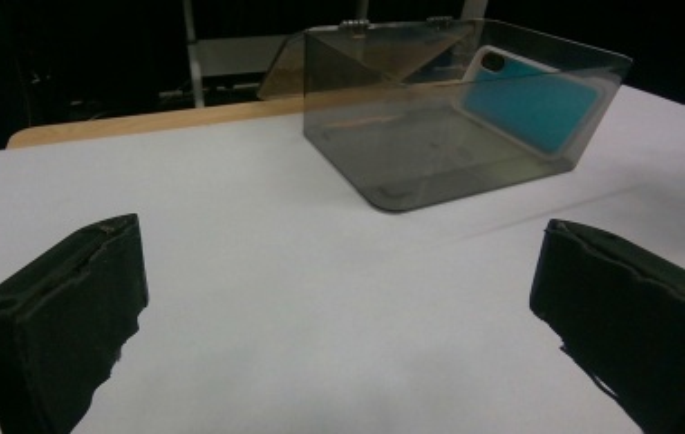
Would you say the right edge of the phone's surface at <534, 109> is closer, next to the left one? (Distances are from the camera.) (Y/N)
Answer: N
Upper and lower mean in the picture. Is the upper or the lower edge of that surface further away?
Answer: lower
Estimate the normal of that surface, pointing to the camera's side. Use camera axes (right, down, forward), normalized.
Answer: x=0.47, y=0.55, z=-0.69
